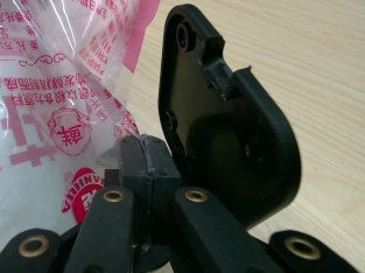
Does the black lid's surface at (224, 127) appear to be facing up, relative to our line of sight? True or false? False
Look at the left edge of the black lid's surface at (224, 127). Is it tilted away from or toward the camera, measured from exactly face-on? Away from the camera
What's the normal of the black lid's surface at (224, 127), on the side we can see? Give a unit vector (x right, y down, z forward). [-0.92, 0.28, -0.28]
